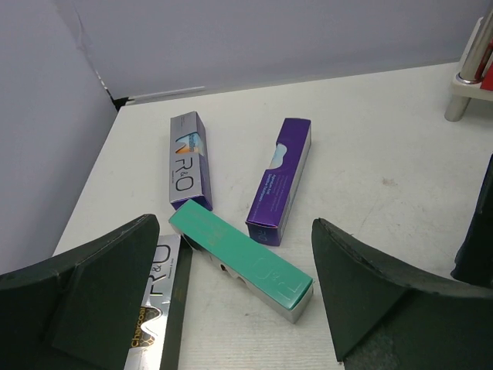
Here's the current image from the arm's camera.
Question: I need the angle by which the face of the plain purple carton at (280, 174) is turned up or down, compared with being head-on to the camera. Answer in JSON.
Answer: {"direction": "up", "degrees": 40}

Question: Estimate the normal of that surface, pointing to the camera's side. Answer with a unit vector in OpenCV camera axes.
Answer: [-0.15, -0.62, -0.77]

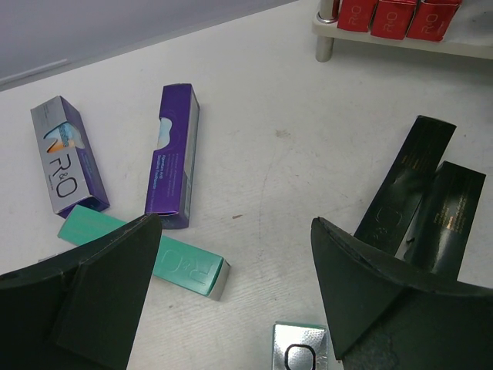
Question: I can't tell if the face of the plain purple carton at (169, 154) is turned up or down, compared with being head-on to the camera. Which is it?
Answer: up

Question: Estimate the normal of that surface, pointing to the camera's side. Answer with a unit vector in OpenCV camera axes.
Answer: [-0.08, -0.45, -0.89]

